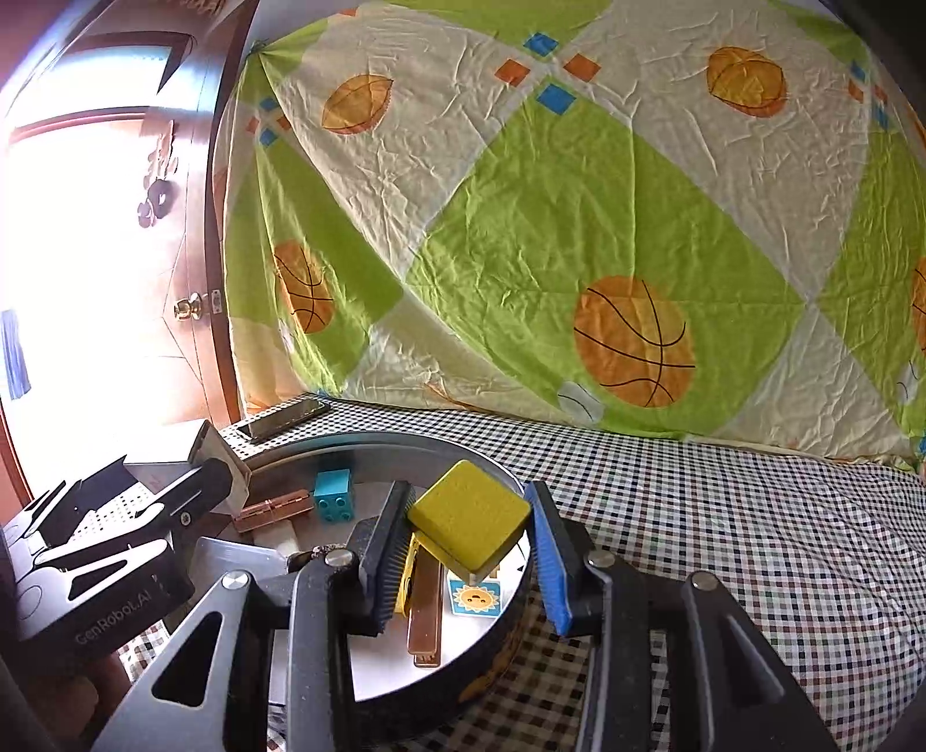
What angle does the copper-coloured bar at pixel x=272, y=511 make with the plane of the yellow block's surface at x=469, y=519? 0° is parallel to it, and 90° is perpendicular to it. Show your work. Ends: right x=310, y=497; left x=233, y=525
Axis, left to right (right, down, forward): x=0.70, y=-0.17, z=0.69
Other normal: x=-0.03, y=-0.67, z=-0.74
Result: 25 degrees
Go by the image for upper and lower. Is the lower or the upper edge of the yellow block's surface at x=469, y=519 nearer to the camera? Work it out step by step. Normal (right, down, forward): x=-0.03, y=-0.67, z=-0.74
Result: the lower edge
